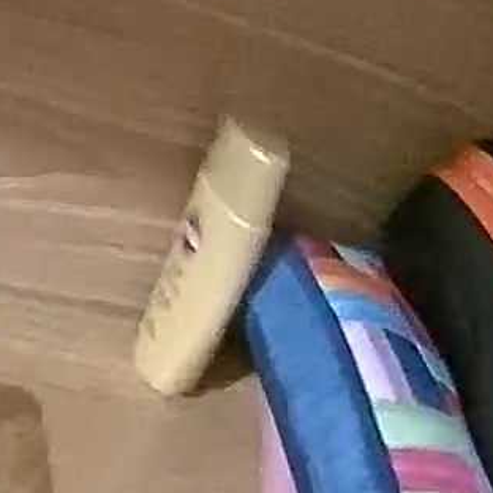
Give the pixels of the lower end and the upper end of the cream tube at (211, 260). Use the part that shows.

(157, 390) and (256, 126)

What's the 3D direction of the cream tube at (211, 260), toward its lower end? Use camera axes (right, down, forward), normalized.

x=-0.36, y=0.84, z=0.40

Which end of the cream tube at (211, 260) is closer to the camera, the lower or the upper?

Upper

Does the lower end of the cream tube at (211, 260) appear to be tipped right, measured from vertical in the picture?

No

